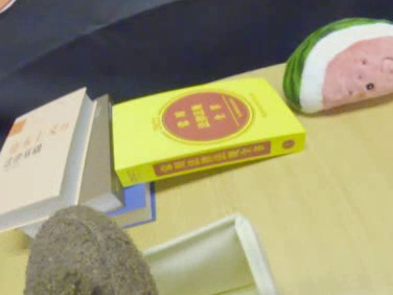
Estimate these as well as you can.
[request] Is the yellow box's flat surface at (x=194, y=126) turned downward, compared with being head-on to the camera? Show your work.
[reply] Normal (right, down, forward): [-0.12, -0.69, -0.71]
Result: no
